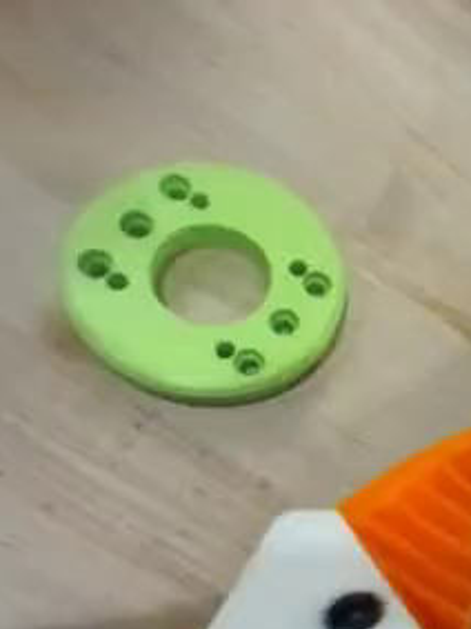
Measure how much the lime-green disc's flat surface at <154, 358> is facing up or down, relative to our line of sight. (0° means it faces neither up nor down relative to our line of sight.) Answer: 14 degrees up
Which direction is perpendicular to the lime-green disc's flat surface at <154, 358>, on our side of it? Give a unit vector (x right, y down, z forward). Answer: x=-0.01, y=-0.29, z=-0.96
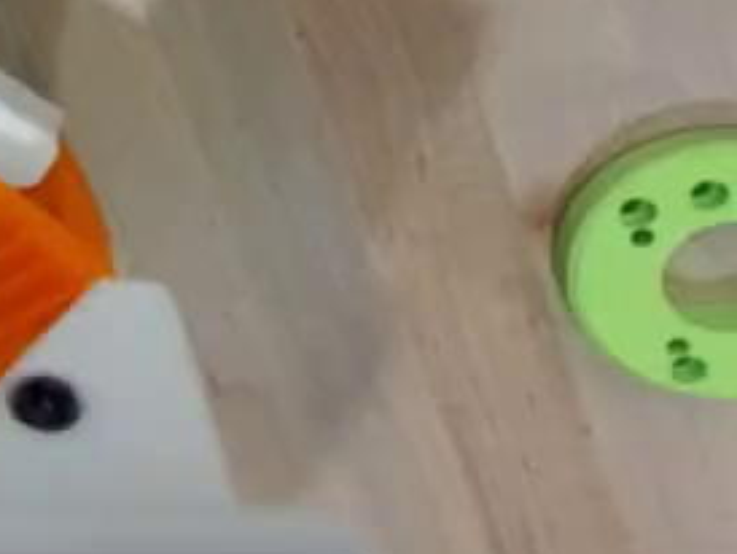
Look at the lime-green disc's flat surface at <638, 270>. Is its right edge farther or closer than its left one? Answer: farther
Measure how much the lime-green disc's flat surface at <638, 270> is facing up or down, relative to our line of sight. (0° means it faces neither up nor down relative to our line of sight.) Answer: 22 degrees down
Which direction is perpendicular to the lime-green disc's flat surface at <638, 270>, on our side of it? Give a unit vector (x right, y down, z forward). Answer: x=0.09, y=0.38, z=-0.92
